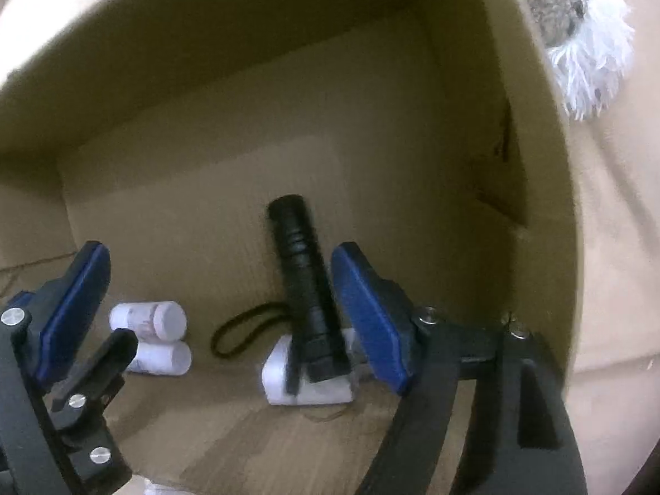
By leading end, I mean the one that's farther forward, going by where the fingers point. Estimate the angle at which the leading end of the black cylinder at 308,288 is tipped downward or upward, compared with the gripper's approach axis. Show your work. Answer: Ends: upper 285,196; lower 327,379
Axis, lower to upper (right, down, forward): [-0.27, -0.93, 0.23]
Fingers: [-0.28, -0.50, 0.82]
Result: upward by 42 degrees
